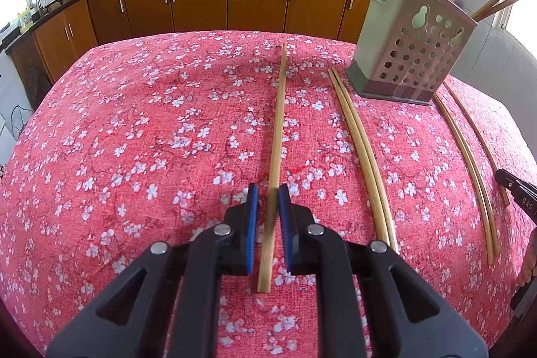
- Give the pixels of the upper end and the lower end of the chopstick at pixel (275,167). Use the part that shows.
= (284,41) and (263,292)
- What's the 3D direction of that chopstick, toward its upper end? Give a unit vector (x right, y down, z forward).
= x=0.09, y=-0.88, z=0.47
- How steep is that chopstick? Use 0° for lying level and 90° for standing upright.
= 0°.
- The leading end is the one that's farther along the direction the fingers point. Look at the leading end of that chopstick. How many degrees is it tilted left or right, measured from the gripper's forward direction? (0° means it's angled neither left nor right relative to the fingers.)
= Right by 7°.
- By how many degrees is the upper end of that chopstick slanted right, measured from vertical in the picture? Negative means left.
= 5
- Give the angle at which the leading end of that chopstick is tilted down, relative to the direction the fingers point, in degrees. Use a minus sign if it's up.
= -36
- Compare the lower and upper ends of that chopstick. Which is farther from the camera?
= Upper.
